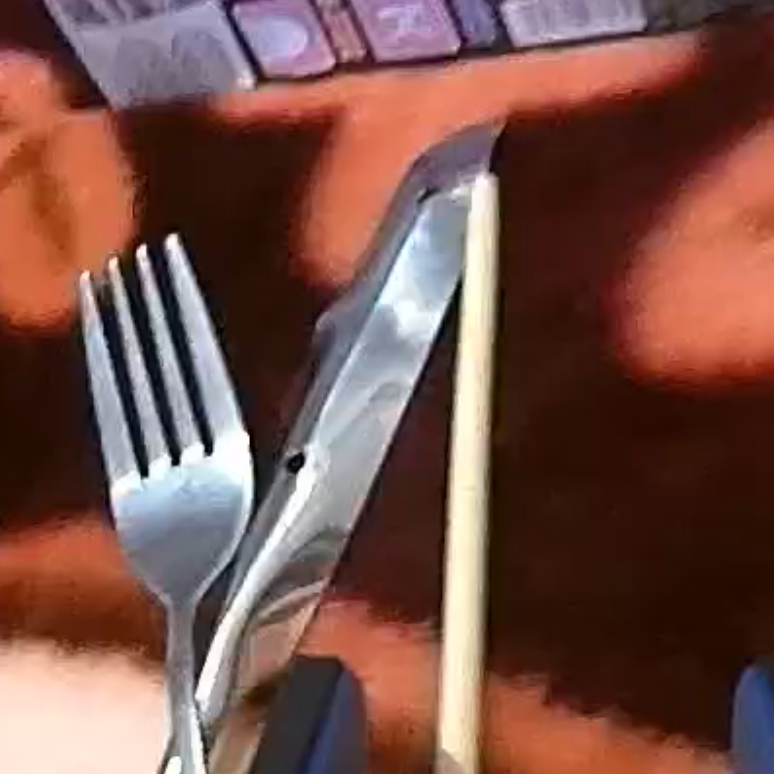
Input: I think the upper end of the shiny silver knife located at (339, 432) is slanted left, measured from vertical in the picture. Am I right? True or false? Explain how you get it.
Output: Ends: upper (473, 117); lower (214, 750)
Result: False.
